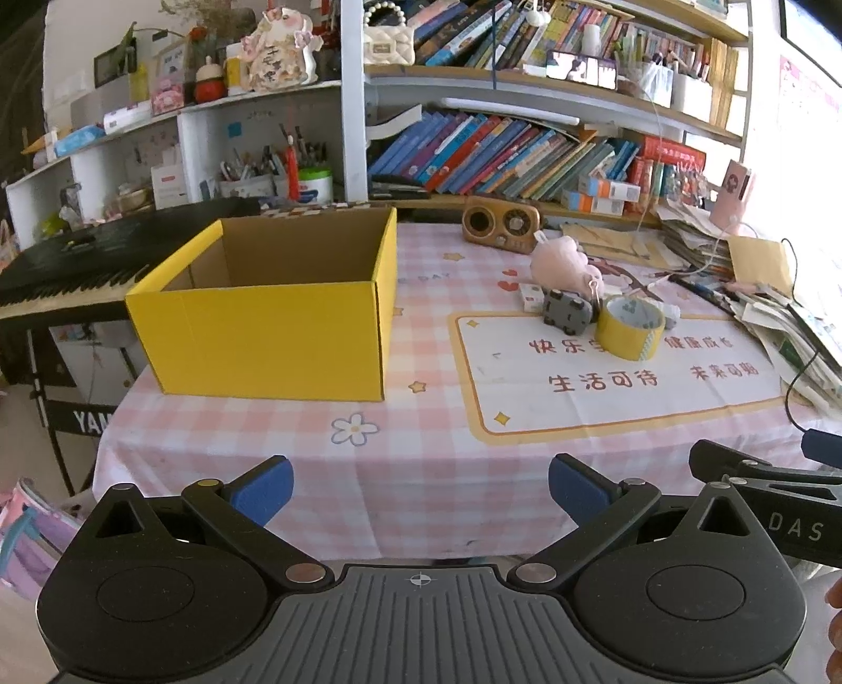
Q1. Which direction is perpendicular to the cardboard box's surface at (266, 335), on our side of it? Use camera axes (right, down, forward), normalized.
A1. x=-0.01, y=0.58, z=-0.82

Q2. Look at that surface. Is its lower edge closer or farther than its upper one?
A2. farther

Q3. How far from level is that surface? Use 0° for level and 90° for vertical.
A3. 90 degrees

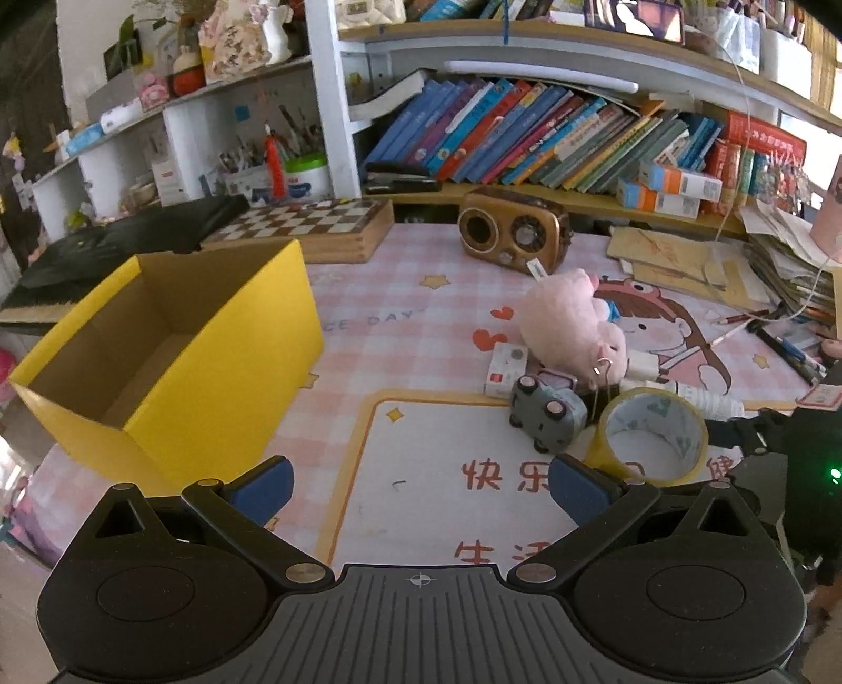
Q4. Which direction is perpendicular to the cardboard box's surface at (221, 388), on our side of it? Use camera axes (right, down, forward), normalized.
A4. x=0.97, y=0.09, z=-0.22

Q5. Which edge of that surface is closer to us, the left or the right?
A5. left

